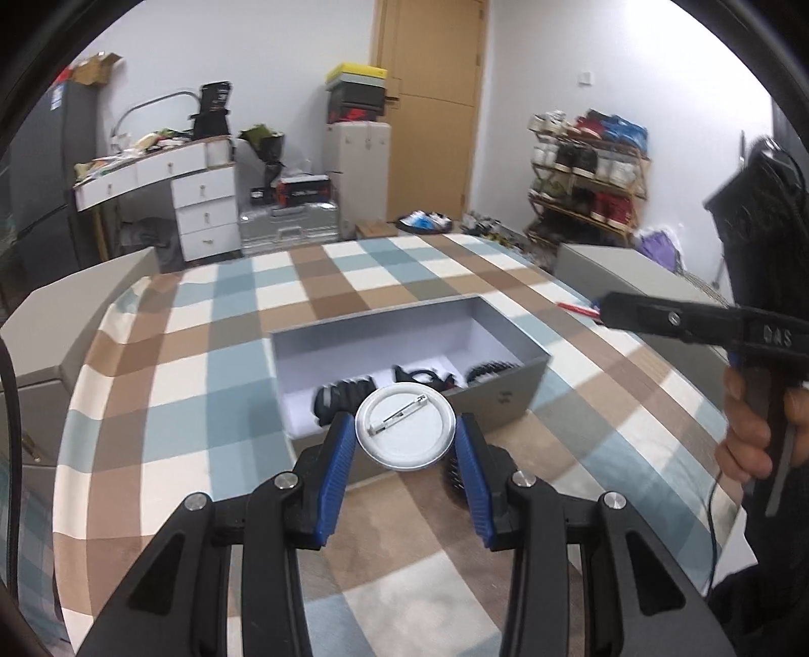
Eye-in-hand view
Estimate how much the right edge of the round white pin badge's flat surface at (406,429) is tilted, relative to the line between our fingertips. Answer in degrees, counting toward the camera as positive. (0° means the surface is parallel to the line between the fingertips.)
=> -1
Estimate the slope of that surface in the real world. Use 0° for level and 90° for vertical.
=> 16 degrees
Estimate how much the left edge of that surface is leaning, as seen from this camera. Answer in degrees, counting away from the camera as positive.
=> -2
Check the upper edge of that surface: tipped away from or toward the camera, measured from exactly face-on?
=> Away
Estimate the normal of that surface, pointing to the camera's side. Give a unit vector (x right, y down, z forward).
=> (0.03, -0.65, -0.76)
